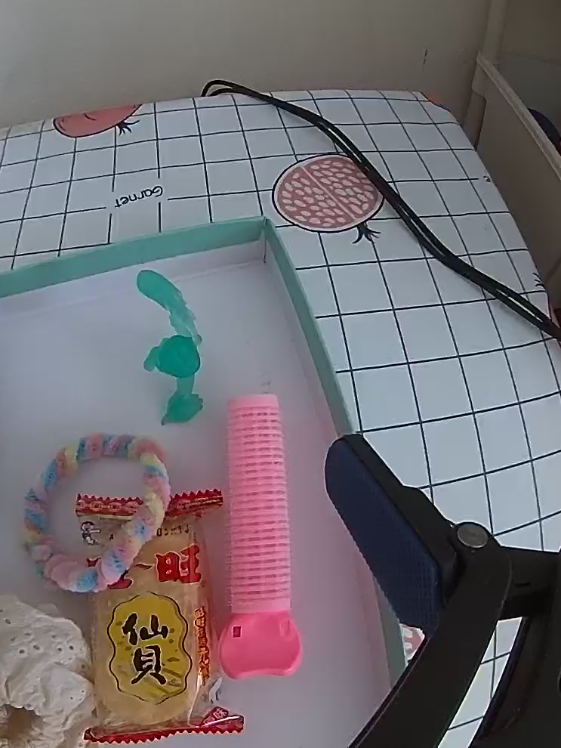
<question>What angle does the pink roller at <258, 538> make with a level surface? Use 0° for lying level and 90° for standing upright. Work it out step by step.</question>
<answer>Ends: upper <253, 395>; lower <255, 678>
Axis, lower to upper (right, down, forward): (-0.11, -0.89, 0.44)
Up: (0.08, -0.40, -0.91)
Result: 3°</answer>
